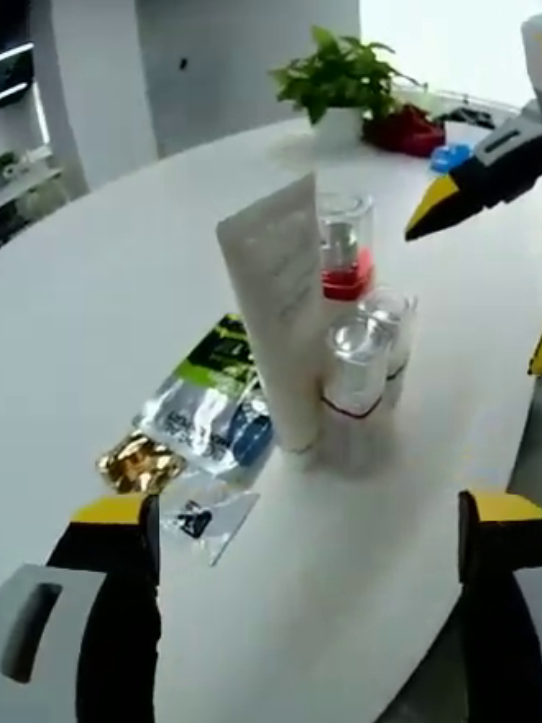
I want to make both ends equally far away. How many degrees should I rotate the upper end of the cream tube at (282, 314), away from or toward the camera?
turn it 41 deg away from the camera
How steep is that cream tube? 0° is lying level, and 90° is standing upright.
85 deg
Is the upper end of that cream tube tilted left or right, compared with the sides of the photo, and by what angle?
7 deg left
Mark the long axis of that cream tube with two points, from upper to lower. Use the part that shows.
(266, 178) and (300, 450)
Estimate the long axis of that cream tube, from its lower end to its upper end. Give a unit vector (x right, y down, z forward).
(-0.13, -0.73, -0.67)
